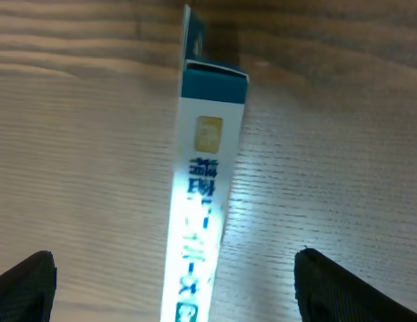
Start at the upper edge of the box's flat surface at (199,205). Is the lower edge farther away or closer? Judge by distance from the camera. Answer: farther away
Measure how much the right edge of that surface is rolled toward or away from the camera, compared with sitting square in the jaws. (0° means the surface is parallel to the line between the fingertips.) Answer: 5 degrees toward the camera
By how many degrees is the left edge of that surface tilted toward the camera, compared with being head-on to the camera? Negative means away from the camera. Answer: -3
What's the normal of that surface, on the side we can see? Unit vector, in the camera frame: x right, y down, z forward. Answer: [-0.02, 0.37, -0.93]
